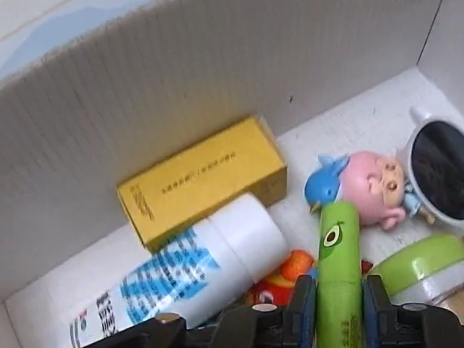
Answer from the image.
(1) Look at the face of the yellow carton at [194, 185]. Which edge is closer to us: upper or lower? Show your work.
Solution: Normal (right, down, forward): (-0.07, -0.46, -0.89)
Result: Lower.
